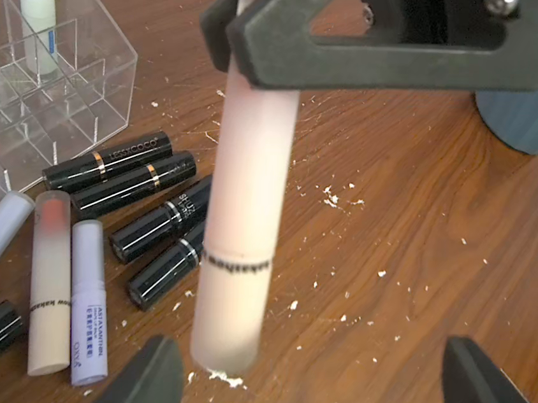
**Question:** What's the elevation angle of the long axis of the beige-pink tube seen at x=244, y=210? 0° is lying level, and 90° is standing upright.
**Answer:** 48 degrees

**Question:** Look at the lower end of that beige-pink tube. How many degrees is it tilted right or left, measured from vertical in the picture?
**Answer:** left by 9 degrees

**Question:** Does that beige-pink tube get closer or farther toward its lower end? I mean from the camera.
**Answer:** farther

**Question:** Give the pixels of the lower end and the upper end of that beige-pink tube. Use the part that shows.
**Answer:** x=218, y=374 and x=267, y=70

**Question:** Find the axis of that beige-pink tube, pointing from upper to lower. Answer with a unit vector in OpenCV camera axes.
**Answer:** x=-0.16, y=0.93, z=0.33

